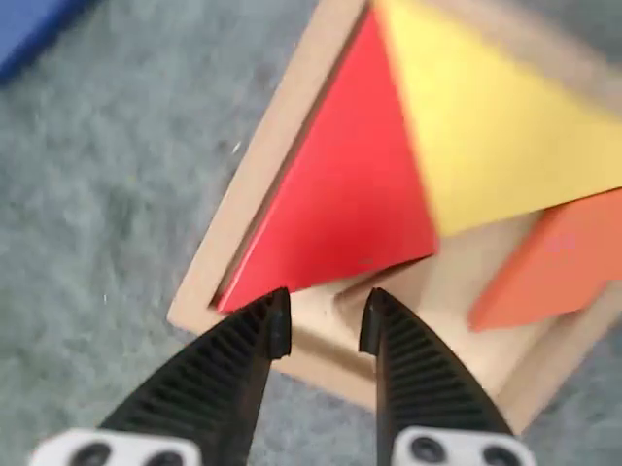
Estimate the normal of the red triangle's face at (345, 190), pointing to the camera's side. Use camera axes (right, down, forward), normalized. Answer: (-0.01, 0.27, -0.96)
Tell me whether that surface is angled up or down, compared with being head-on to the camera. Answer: Down
